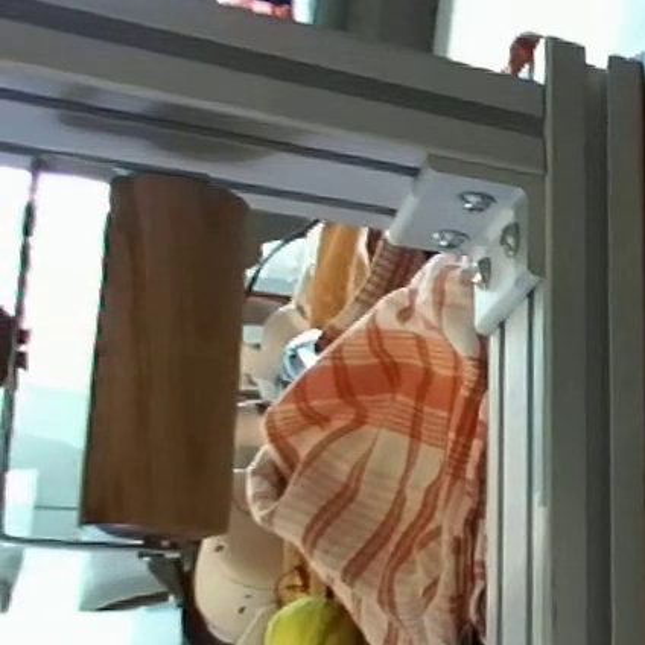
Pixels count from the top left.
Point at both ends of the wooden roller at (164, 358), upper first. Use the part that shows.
(181, 177) and (147, 538)
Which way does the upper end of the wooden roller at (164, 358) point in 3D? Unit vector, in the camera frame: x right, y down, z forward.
[0.10, -0.97, 0.22]
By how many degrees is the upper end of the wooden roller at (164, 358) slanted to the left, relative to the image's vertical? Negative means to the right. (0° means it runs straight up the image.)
-5
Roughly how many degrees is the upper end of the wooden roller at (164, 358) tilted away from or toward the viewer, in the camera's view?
10 deg away from the viewer.
